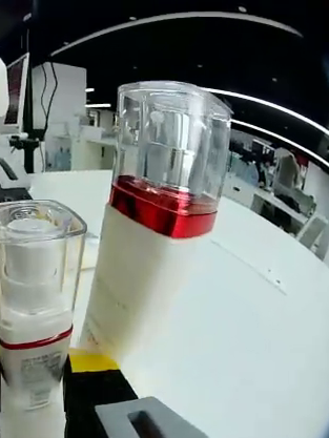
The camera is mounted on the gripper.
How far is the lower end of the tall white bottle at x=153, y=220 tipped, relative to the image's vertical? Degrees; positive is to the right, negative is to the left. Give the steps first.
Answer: Ends: lower x=106, y=355; upper x=168, y=80
Result: -13
